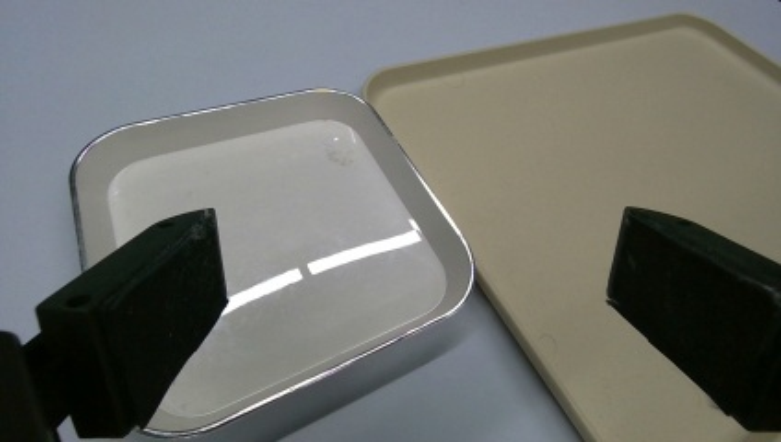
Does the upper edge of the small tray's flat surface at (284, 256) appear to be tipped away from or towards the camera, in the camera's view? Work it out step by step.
Normal (right, down, forward): (0.16, -0.55, -0.82)
Result: Away.
